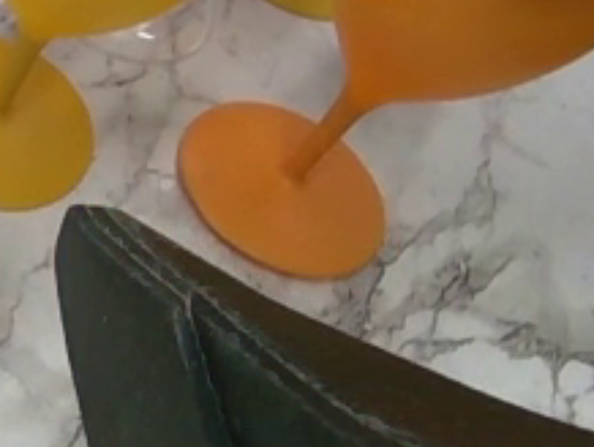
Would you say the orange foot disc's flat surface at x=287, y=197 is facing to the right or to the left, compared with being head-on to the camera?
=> to the right
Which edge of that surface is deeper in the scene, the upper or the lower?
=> the upper edge
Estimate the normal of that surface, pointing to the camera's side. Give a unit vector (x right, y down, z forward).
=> x=0.45, y=-0.50, z=-0.74
